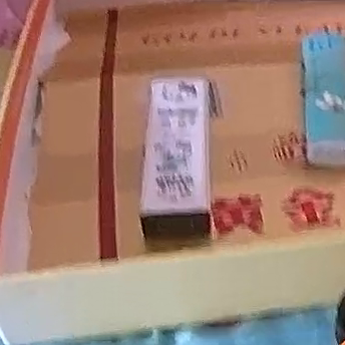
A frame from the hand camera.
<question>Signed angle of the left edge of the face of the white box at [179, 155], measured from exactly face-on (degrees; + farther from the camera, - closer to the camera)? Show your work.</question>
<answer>Normal (right, down, forward): x=-0.07, y=-0.71, z=-0.70
Result: 5</answer>
